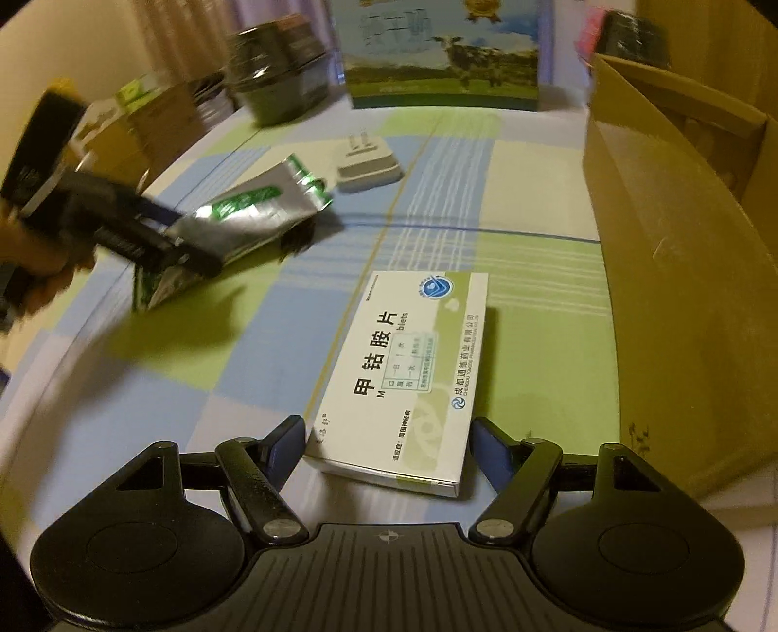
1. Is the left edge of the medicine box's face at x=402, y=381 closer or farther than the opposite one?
farther
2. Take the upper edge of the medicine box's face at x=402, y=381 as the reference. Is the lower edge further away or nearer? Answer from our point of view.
nearer
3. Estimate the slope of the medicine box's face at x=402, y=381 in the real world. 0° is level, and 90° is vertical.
5°
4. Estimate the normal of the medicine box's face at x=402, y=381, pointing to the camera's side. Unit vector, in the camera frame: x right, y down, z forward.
[-0.21, -0.64, -0.74]
